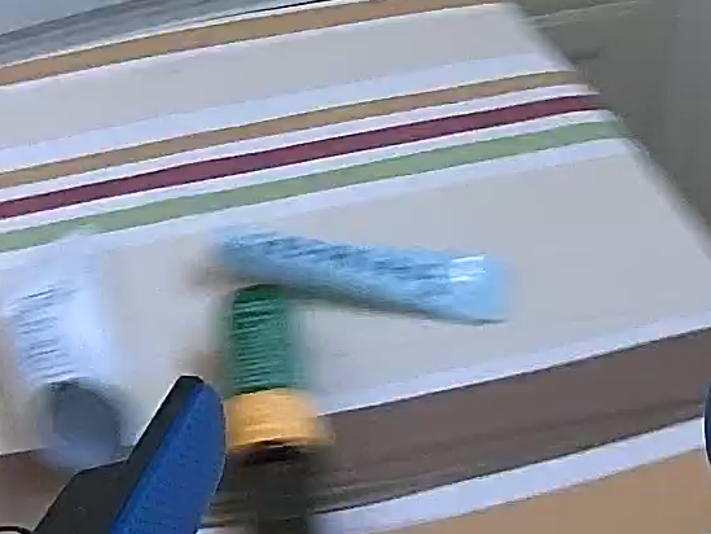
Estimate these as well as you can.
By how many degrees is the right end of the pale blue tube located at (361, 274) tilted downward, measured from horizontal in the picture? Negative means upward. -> 9
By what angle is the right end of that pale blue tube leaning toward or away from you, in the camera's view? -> toward by 6 deg
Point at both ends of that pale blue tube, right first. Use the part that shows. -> (507, 297) and (216, 248)
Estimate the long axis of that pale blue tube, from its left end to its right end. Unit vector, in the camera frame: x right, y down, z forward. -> x=0.98, y=0.16, z=-0.12
